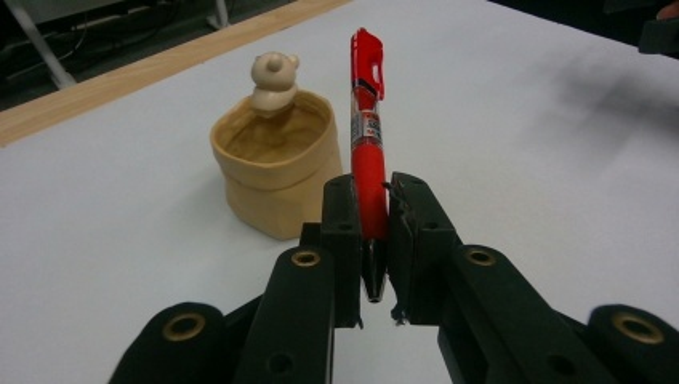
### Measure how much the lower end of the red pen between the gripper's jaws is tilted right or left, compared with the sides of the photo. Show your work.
Ends: lower (376, 301); upper (364, 29)
Result: Right by 2°.

